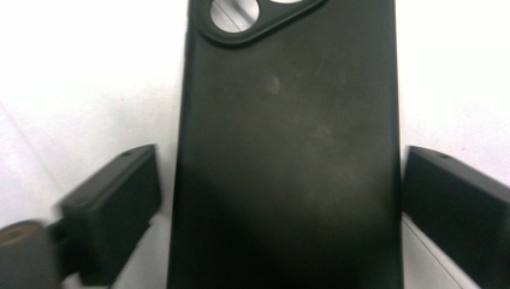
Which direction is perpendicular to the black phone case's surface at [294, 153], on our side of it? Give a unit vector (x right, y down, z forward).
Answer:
(-0.01, -0.09, -1.00)
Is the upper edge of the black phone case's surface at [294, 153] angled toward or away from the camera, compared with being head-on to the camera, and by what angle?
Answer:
away from the camera by 3 deg
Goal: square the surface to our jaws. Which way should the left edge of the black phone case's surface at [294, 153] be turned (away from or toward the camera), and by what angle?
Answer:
turn it toward the camera by 1 deg
